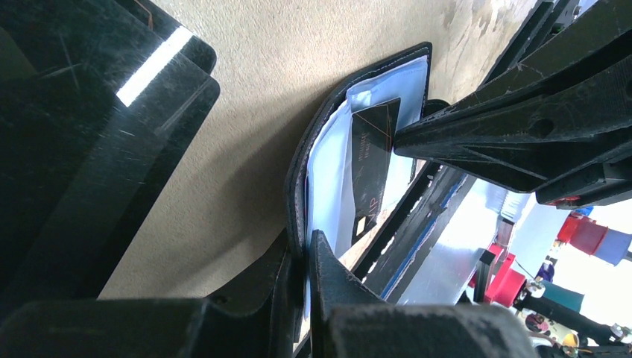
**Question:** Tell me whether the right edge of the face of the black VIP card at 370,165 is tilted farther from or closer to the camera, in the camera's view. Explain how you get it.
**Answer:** Normal (right, down, forward): x=0.76, y=0.31, z=-0.58
Result: farther

